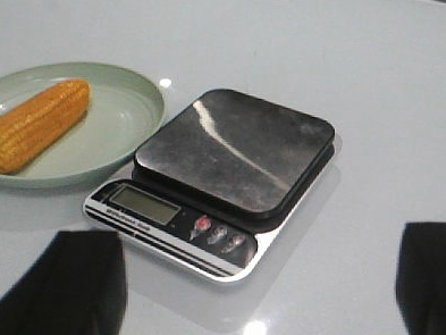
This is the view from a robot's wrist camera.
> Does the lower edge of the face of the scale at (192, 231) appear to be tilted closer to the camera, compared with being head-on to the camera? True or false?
True
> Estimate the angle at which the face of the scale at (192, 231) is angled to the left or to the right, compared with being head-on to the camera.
8° to the left
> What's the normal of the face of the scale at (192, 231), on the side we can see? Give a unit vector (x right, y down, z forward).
(-0.07, -0.71, -0.70)
